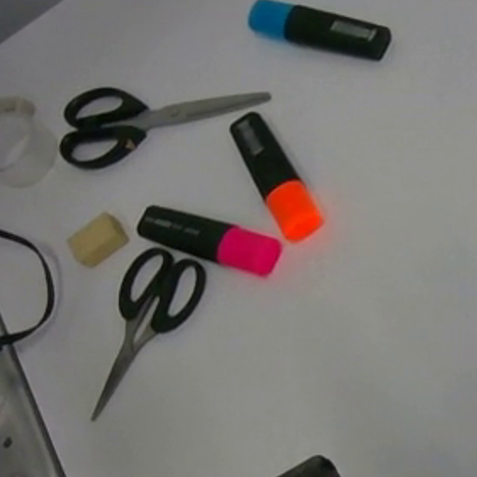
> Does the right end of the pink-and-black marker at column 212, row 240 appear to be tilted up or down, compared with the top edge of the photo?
Down
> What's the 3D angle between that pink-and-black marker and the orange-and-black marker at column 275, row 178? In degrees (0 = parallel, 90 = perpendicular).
37°
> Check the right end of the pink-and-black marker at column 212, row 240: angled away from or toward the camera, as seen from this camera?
Toward
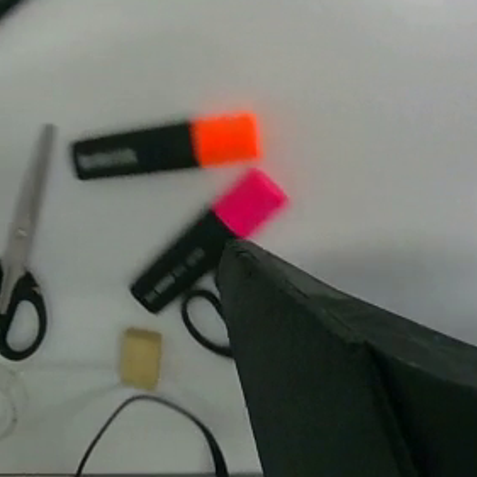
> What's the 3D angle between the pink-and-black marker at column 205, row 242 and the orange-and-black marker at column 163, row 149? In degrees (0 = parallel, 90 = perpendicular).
37°
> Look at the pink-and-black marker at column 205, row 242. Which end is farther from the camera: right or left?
The left end
